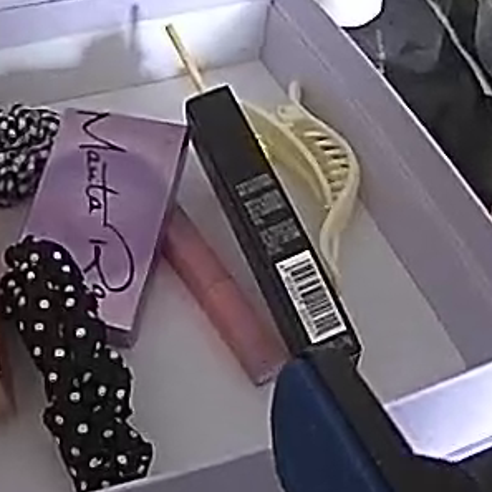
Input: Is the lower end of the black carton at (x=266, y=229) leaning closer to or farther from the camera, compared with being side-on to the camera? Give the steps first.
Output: Ends: lower (x=330, y=366); upper (x=199, y=94)
Axis, upper to lower (right, down, forward): (0.40, 0.83, -0.39)
Result: closer
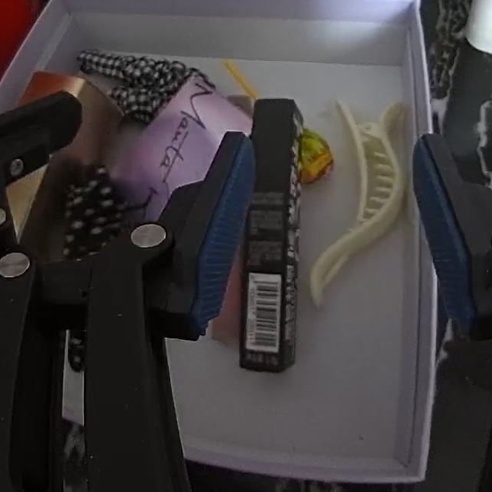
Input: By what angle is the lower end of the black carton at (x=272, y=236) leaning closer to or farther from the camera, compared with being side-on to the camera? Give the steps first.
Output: Ends: lower (x=267, y=371); upper (x=281, y=99)
Axis, upper to lower (right, down, forward): (-0.08, 0.99, -0.10)
Result: 8 degrees closer
